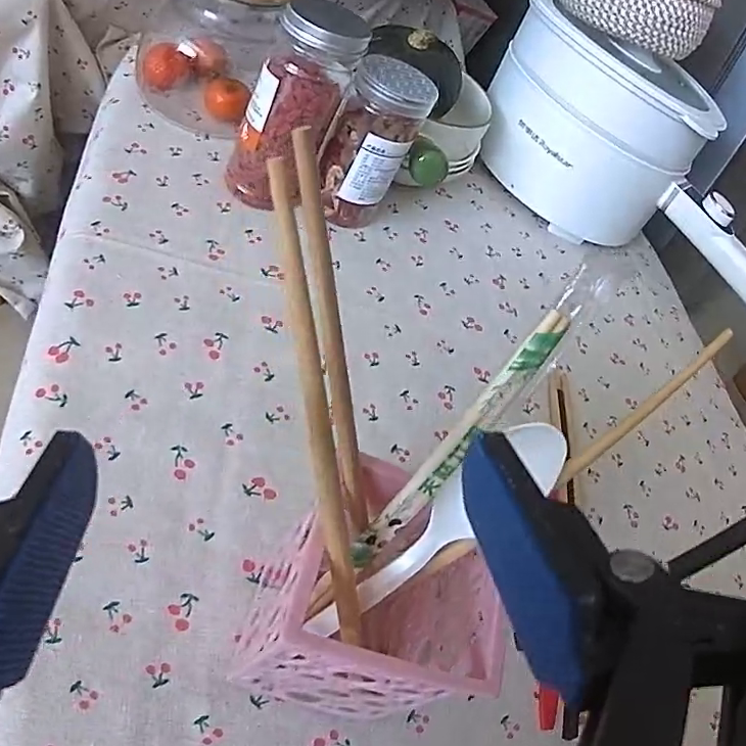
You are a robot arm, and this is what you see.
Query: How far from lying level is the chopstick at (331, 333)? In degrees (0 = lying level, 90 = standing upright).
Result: 53 degrees
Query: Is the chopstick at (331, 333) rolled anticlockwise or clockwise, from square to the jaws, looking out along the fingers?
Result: anticlockwise
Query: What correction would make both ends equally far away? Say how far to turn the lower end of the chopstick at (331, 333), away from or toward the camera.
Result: turn it 28 degrees toward the camera
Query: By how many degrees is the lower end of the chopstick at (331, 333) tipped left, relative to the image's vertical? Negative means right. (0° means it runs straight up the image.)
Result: -8
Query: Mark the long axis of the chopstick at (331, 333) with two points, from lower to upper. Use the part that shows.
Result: (359, 538) and (299, 127)
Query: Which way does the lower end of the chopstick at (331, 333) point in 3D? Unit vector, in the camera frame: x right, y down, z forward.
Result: x=0.10, y=0.87, z=0.48
